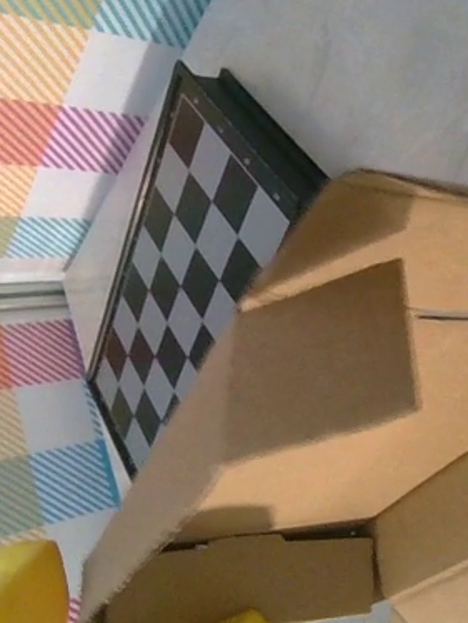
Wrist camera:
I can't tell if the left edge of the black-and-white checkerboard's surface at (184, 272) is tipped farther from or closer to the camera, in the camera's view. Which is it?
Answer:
farther from the camera
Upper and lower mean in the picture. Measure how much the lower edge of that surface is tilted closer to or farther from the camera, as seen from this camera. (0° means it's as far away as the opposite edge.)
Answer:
farther from the camera by 6°
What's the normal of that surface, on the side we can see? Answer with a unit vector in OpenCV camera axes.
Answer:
(-0.83, 0.08, -0.55)
